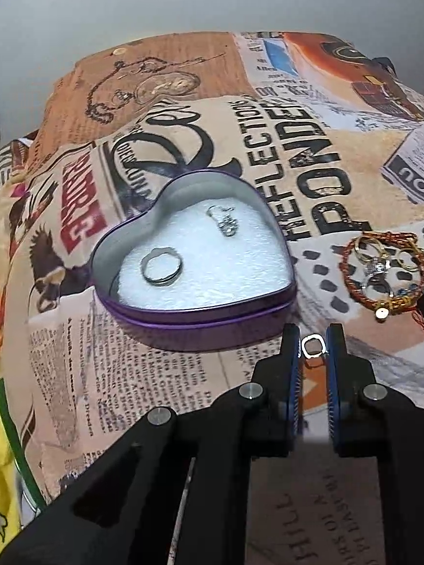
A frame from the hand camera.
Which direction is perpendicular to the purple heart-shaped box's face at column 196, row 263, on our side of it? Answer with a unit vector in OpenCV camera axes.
[-0.17, -0.57, -0.81]
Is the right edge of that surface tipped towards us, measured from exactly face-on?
Yes
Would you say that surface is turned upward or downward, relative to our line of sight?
Upward
